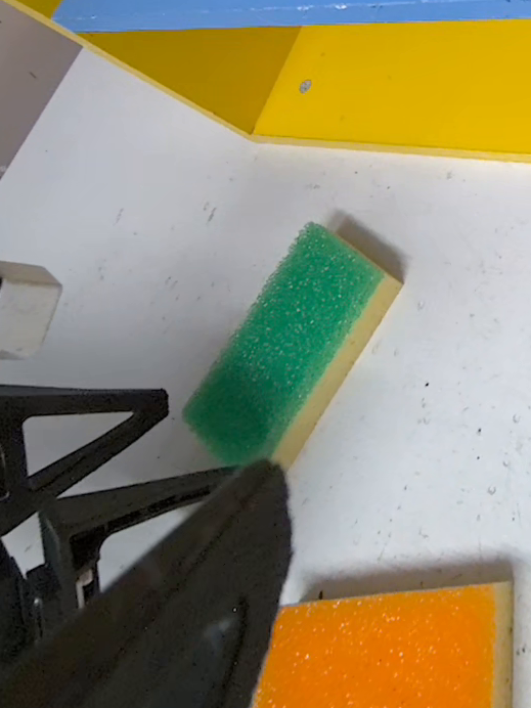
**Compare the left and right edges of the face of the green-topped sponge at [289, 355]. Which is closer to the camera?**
right

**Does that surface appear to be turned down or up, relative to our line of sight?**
up

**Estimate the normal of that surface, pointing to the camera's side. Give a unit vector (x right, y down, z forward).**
[-0.70, -0.20, -0.69]

